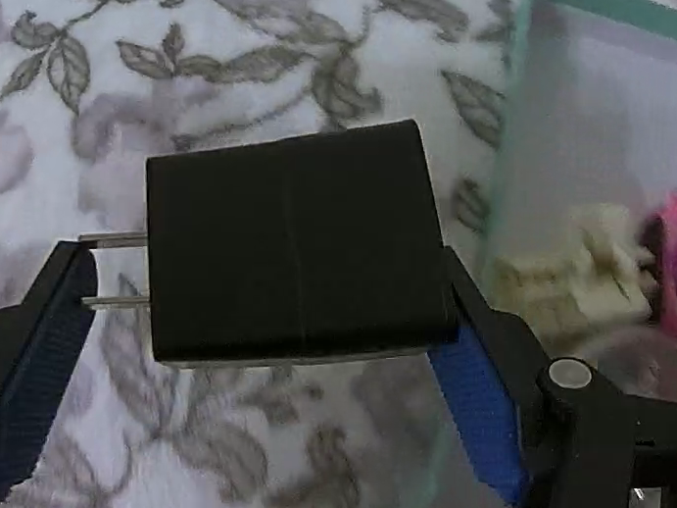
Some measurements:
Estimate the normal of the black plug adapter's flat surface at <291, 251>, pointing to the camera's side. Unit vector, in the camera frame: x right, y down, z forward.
x=0.05, y=-0.22, z=-0.97
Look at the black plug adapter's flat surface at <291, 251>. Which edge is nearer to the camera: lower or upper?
Lower.
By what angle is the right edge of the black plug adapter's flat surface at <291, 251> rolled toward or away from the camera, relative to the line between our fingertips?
Toward by 5 degrees.
